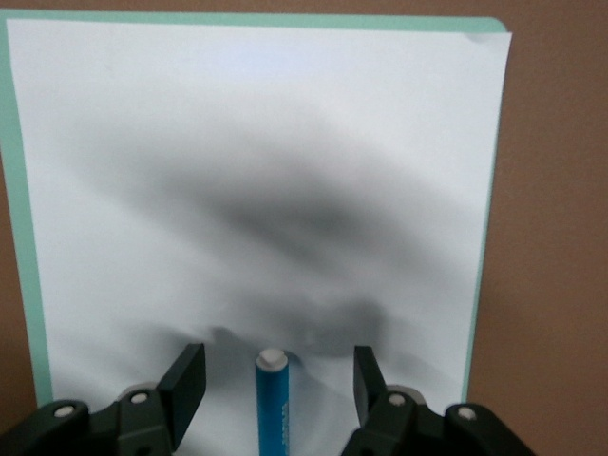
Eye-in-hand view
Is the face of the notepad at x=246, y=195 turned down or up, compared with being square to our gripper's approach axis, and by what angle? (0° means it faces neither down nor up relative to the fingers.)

4° down

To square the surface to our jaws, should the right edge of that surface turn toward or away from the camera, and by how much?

turn it 1° away from the camera

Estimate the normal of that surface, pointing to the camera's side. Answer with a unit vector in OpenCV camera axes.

x=-0.02, y=0.19, z=-0.98

